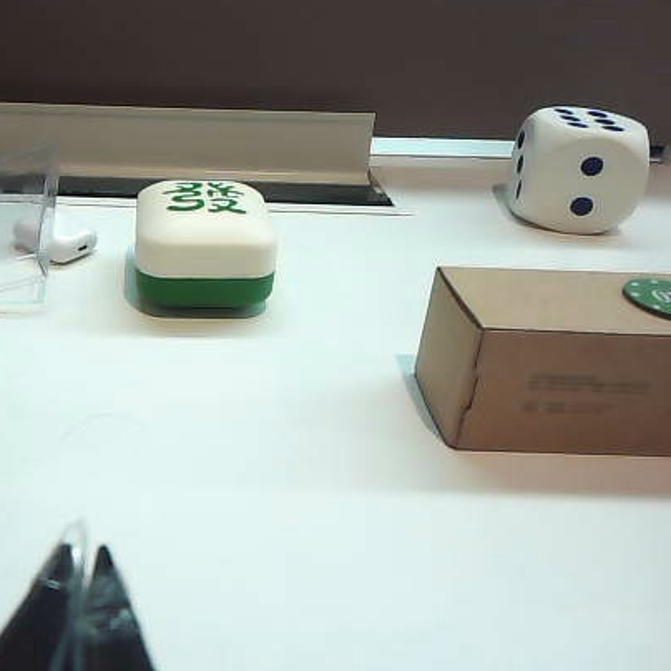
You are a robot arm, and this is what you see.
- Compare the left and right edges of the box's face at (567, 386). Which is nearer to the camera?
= The left edge.
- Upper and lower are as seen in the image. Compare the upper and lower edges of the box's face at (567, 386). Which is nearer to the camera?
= The upper edge.
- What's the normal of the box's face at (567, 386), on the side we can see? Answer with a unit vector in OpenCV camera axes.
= x=0.18, y=0.49, z=-0.85
